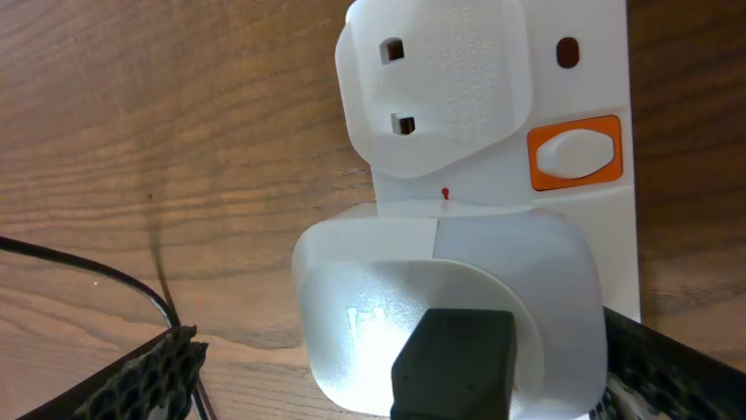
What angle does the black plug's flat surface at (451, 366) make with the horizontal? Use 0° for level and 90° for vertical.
87°
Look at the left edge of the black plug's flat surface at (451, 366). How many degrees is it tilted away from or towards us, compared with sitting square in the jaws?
away from us by 6°
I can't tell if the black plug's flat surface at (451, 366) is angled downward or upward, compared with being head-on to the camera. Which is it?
upward
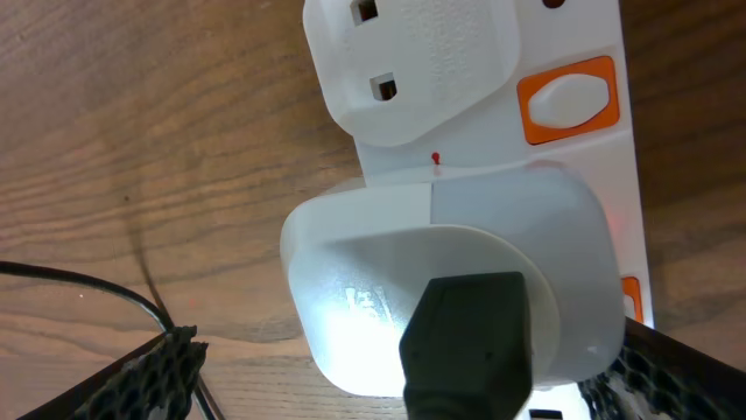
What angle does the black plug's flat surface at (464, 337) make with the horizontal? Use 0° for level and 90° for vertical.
87°
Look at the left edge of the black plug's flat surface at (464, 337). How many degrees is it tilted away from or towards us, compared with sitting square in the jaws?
away from us by 12°
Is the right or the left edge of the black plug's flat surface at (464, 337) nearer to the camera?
the right edge
